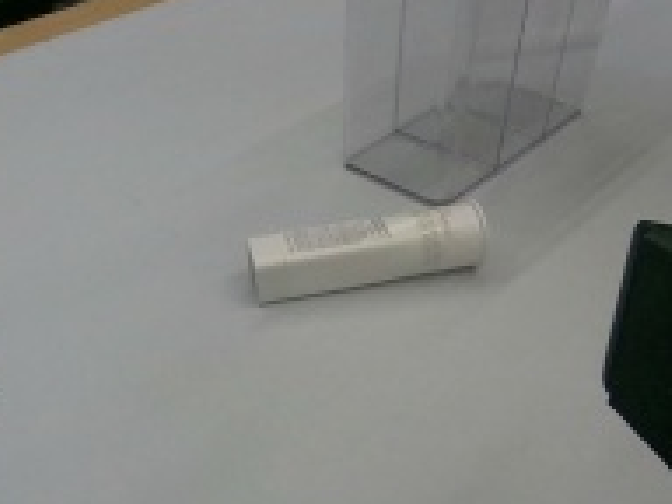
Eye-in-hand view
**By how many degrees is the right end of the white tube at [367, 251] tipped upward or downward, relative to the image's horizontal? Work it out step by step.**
Ends: right [487, 232]; left [252, 269]
Result: upward by 9 degrees

